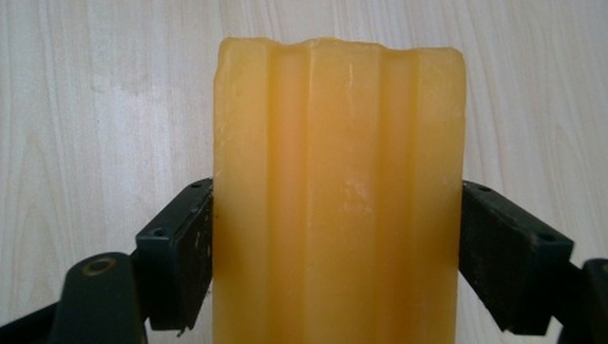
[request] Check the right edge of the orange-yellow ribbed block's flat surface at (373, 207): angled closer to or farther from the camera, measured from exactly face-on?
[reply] Farther from the camera
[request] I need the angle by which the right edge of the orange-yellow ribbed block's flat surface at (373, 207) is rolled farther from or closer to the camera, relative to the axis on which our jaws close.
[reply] 5 degrees farther from the camera
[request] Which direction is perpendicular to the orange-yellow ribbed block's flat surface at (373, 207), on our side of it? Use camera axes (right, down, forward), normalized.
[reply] x=0.09, y=-0.01, z=-1.00
